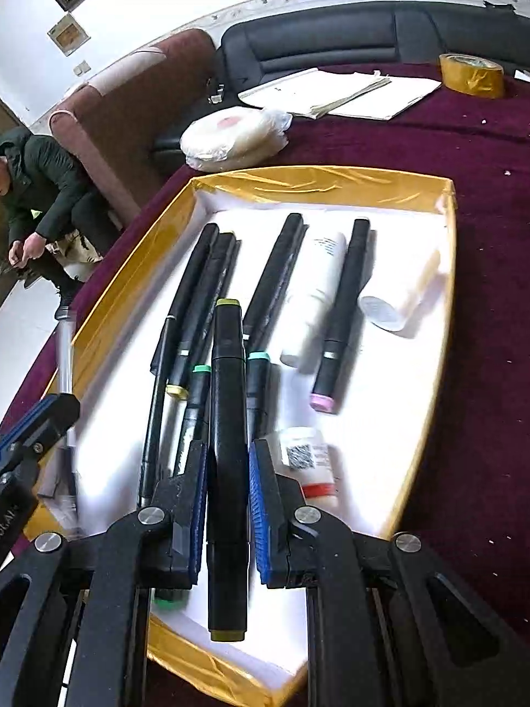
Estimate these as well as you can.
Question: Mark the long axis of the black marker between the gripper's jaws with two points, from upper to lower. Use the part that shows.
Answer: (226, 299) and (229, 641)

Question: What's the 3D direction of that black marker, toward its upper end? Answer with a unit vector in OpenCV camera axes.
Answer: (-0.07, -0.82, 0.57)

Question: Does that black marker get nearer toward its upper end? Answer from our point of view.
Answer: No.

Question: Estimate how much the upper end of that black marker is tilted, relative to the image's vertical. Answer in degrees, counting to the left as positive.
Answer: 0

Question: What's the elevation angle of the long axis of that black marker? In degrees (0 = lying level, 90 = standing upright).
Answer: 4 degrees.

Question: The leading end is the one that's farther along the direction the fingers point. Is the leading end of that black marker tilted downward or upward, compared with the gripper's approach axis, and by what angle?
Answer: Up by 43 degrees.

